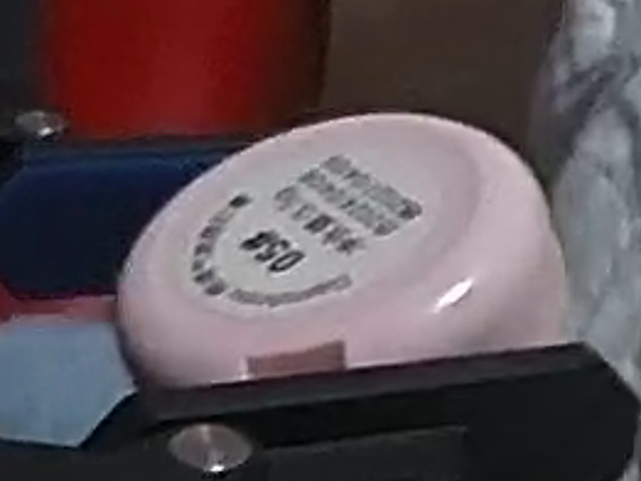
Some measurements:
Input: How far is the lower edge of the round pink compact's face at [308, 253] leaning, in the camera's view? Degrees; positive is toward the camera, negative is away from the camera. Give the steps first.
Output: Normal (right, down, forward): [-0.31, -0.77, -0.56]
Result: 54
